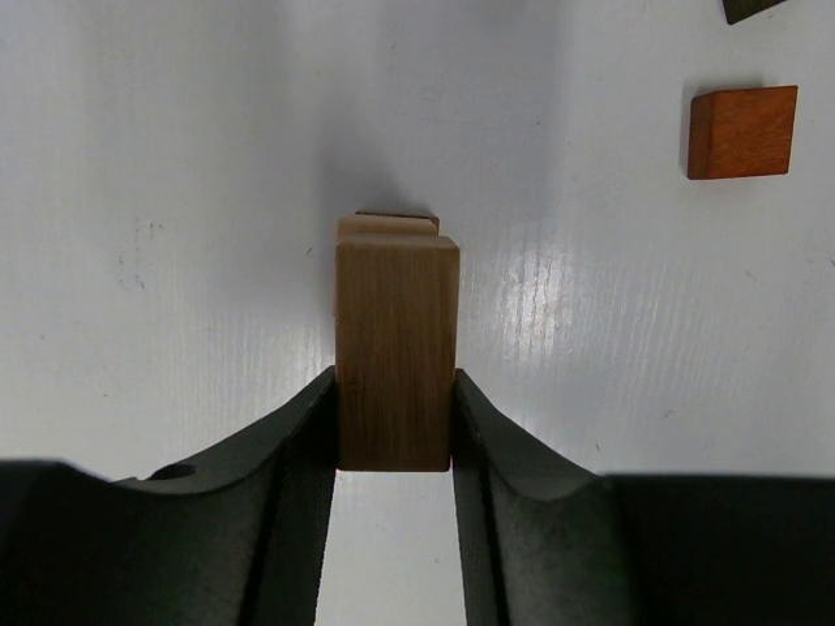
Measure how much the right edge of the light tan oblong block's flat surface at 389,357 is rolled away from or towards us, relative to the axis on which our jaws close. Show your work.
Normal (right, down, forward): (0.03, 0.23, -0.97)
Line between the fingertips: (1.00, 0.01, 0.00)
Result: 2° away
